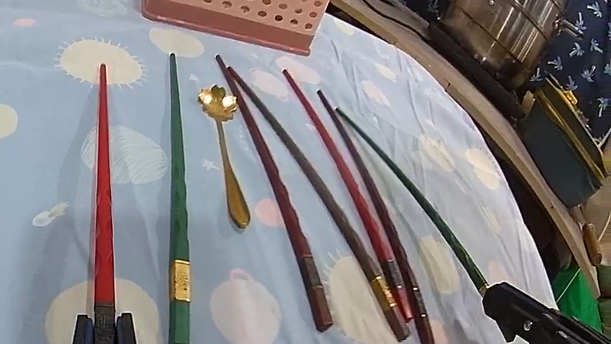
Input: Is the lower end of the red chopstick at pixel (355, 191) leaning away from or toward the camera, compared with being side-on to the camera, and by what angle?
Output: Toward the camera by 35°.
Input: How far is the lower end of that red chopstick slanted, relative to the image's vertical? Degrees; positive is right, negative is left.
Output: 26
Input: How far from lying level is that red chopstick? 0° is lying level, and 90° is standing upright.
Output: 1°.
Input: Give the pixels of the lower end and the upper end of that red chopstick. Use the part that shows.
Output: (408, 321) and (283, 70)
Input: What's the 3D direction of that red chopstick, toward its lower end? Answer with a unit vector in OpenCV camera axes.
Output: x=0.35, y=0.73, z=-0.59
